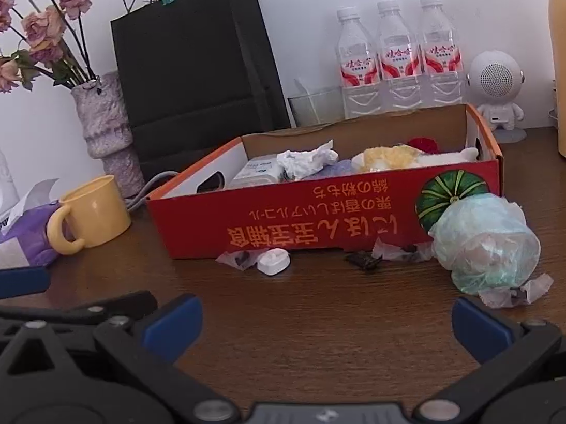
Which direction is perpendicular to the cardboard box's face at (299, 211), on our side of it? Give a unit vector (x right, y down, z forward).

(-0.30, 0.47, -0.83)

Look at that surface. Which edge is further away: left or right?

Left.

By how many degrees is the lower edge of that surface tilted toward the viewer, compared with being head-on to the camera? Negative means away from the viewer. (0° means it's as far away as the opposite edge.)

-29

